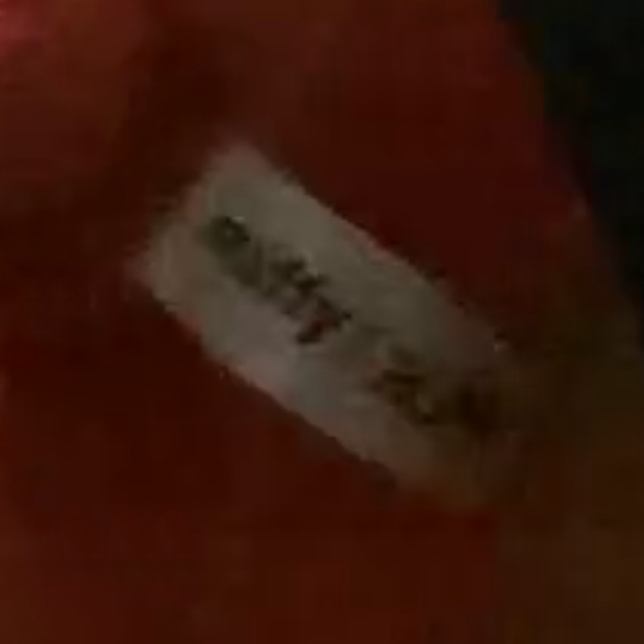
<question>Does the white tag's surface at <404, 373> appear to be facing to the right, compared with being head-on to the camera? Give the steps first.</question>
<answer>Normal (right, down, forward): [0.25, 0.15, -0.96]
Result: Yep</answer>
